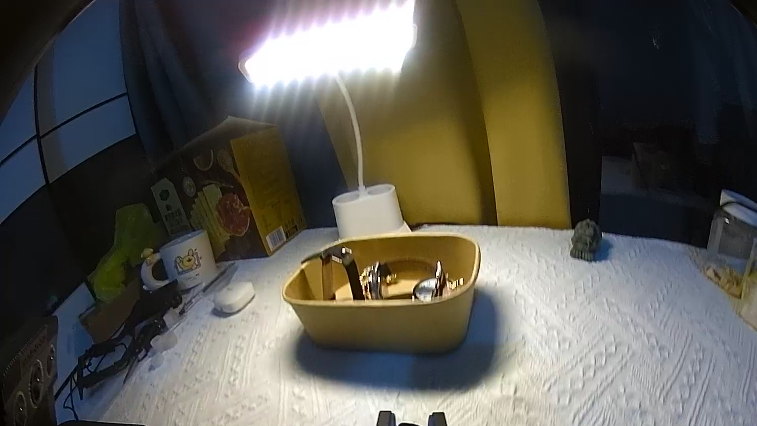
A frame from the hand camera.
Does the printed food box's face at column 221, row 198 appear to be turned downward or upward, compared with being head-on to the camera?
Downward.

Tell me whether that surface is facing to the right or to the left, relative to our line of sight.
To the left.

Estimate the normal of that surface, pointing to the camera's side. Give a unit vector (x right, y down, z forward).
x=-0.35, y=0.35, z=-0.87

